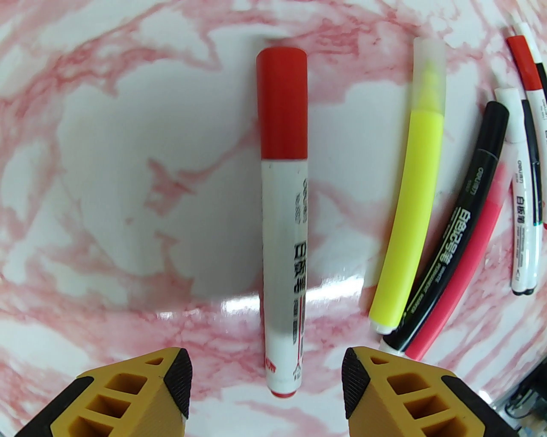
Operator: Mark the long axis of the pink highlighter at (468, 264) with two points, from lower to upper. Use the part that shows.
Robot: (411, 358) and (506, 161)
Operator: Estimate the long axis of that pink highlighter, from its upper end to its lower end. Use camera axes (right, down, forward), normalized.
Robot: (-0.43, 0.89, 0.13)
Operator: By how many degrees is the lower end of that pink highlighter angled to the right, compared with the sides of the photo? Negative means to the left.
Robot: -25
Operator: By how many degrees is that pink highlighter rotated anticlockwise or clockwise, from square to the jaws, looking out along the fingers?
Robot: clockwise by 26°
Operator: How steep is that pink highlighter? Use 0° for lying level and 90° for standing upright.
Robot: 1°
